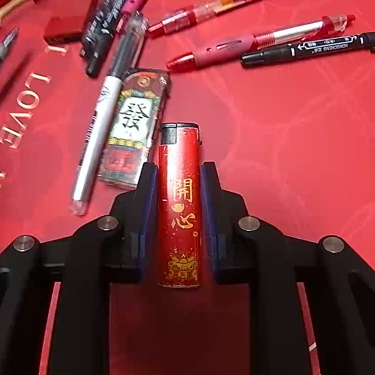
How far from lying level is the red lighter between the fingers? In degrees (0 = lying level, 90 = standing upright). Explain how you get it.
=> Ends: upper (x=178, y=122); lower (x=181, y=287)
Axis, lower to upper (right, down, forward): (-0.03, -0.99, 0.10)
Up: (-0.07, -0.17, -0.98)
Result: 4 degrees
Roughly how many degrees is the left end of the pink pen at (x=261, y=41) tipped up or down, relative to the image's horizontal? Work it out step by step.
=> Ends: left (x=166, y=67); right (x=355, y=19)
Result: 14 degrees down
